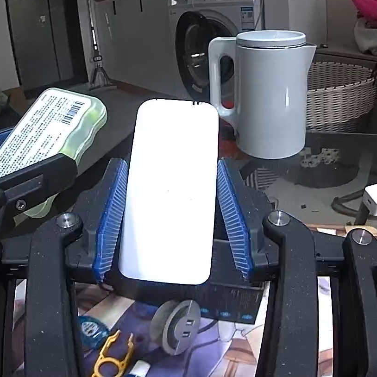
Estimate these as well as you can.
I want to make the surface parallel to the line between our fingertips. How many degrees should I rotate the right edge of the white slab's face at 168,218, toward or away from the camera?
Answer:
0°.
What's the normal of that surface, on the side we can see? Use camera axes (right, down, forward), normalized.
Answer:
[0.05, -0.21, -0.98]
